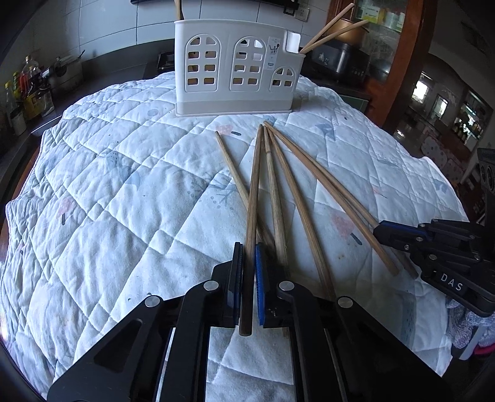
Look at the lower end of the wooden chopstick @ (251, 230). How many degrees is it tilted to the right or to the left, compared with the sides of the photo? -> 4° left
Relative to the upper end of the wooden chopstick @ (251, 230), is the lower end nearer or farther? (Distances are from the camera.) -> nearer
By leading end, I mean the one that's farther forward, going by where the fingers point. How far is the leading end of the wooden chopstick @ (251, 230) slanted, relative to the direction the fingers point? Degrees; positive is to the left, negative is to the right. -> -5
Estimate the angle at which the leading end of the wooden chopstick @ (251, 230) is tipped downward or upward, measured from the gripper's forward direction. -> 31° up
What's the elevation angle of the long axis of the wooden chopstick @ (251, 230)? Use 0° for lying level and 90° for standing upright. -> 4°
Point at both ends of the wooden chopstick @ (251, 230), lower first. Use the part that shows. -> (243, 336) and (258, 124)
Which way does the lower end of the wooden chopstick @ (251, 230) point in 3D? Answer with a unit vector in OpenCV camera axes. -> x=-0.07, y=0.72, z=-0.69
